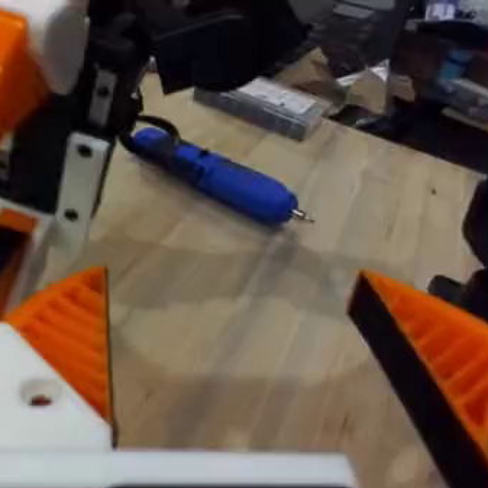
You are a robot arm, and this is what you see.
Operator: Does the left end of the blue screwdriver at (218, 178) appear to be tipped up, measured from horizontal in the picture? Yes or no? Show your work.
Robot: Ends: left (129, 135); right (312, 223)
Result: Yes.
